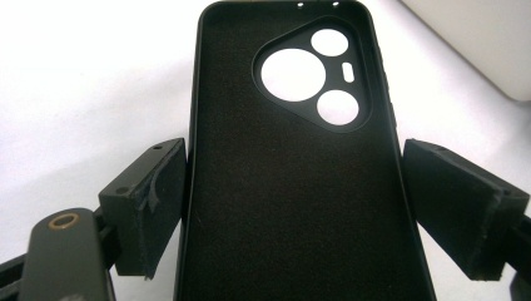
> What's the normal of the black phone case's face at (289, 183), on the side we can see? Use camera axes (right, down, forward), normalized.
x=0.01, y=-0.41, z=-0.91
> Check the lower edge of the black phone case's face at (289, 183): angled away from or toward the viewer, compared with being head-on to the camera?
Toward
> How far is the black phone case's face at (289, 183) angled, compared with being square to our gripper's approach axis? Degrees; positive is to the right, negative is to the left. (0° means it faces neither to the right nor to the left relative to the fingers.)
0
